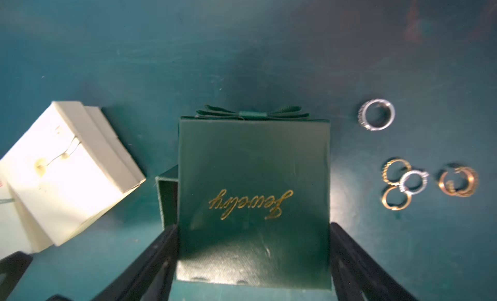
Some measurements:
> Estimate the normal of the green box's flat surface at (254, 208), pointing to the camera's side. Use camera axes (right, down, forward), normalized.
(-0.03, 0.06, -1.00)
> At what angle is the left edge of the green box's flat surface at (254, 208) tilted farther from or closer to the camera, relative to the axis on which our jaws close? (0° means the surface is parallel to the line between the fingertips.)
Farther from the camera by 2°
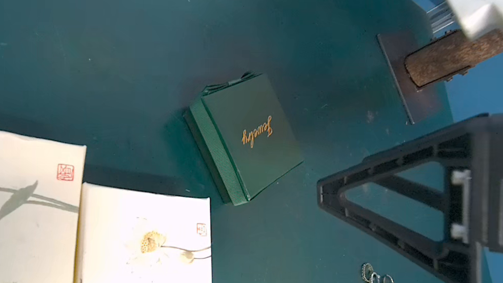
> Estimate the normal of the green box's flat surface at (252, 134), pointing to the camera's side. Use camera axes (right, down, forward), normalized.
(0.64, -0.26, -0.72)
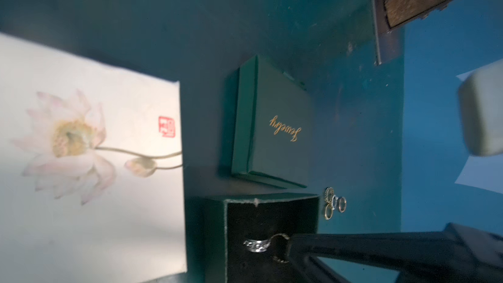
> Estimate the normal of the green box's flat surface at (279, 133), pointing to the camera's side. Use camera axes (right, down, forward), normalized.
(0.74, -0.12, -0.67)
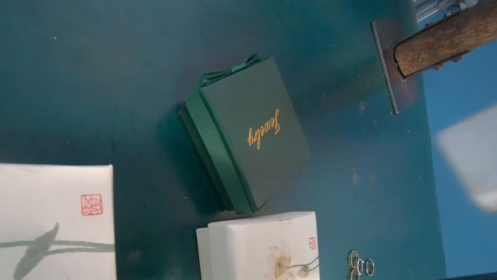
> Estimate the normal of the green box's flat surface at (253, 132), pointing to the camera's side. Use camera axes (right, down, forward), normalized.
(0.69, -0.23, -0.69)
